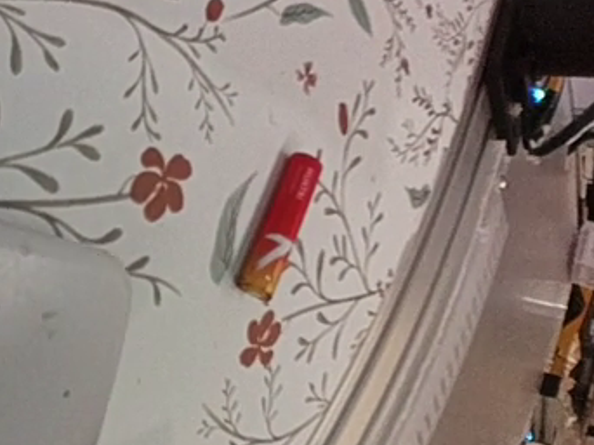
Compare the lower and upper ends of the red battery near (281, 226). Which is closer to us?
lower
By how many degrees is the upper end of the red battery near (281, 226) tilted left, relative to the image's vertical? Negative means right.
-23
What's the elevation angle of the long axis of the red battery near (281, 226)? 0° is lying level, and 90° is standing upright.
2 degrees
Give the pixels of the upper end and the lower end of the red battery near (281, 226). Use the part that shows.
(310, 156) and (251, 295)
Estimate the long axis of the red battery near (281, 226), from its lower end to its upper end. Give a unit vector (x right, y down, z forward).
[0.37, -0.86, 0.35]
